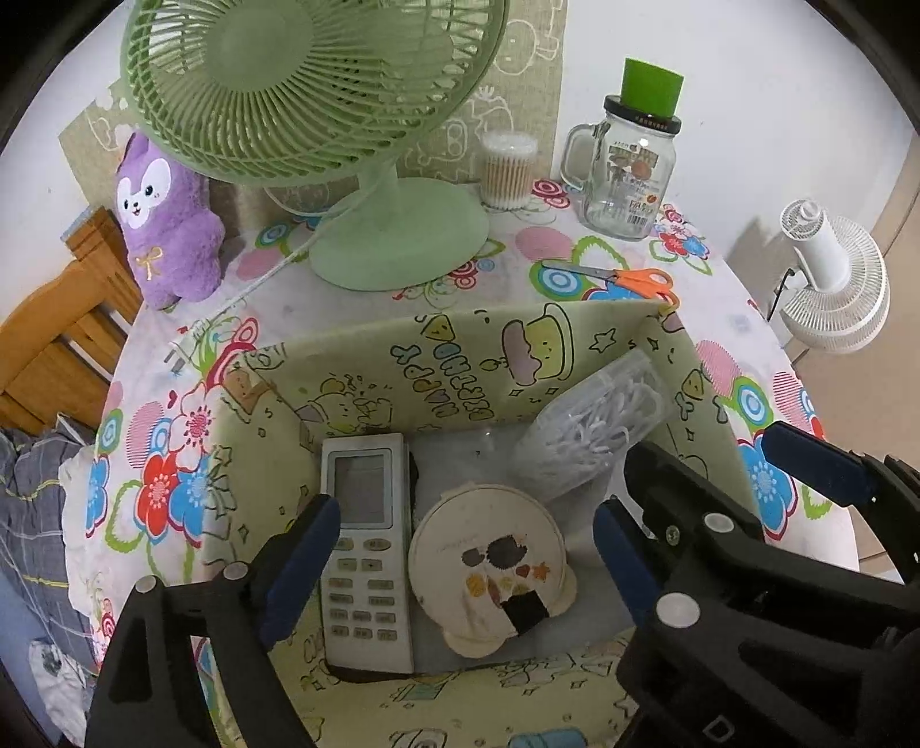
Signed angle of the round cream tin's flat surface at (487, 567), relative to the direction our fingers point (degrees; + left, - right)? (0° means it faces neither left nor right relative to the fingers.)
-14
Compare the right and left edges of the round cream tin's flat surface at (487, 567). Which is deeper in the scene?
Right
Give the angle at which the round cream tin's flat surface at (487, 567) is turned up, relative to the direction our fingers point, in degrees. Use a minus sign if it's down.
42
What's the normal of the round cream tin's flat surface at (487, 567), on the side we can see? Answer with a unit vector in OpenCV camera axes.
x=0.19, y=-0.50, z=-0.84
